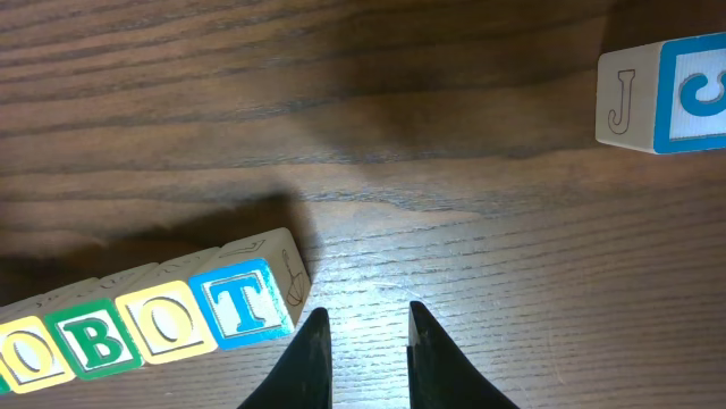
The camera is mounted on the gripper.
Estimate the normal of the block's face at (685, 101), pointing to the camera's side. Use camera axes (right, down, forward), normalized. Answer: x=-0.11, y=0.27, z=-0.96
